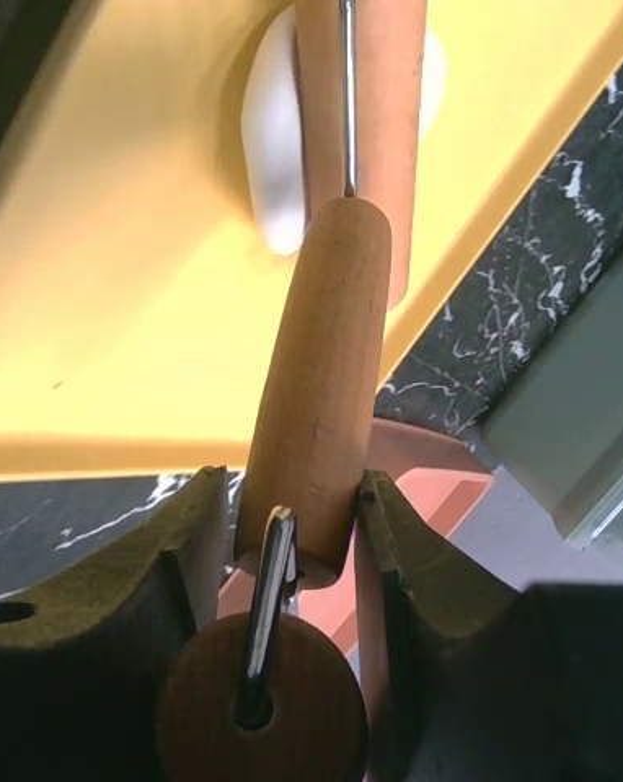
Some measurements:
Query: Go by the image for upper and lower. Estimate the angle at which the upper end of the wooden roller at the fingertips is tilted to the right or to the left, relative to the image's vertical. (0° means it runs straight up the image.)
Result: 10° right
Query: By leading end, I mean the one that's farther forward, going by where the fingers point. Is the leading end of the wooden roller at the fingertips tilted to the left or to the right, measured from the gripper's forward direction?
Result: right
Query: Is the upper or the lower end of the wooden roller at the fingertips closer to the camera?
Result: lower
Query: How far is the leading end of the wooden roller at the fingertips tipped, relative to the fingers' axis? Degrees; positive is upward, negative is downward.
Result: 10
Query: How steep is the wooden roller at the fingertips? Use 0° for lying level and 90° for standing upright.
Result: 41°
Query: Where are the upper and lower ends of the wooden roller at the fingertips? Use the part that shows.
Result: <356, 198> and <285, 584>
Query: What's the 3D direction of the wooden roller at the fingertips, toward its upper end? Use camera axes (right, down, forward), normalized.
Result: x=0.16, y=-0.85, z=0.50
